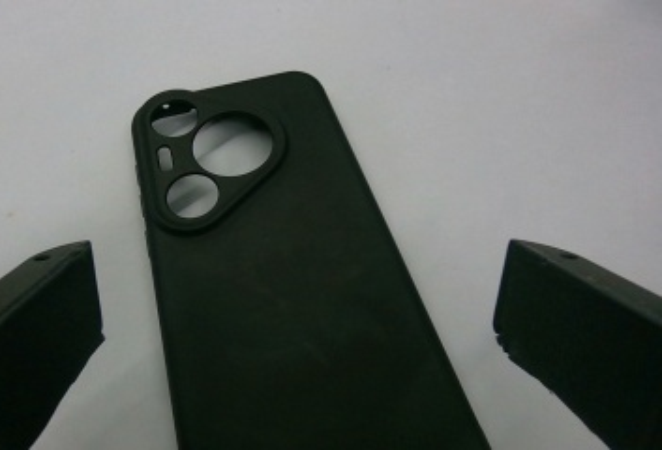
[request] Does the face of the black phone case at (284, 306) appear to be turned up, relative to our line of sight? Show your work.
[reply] Normal (right, down, forward): x=0.12, y=-0.47, z=-0.87
Result: yes
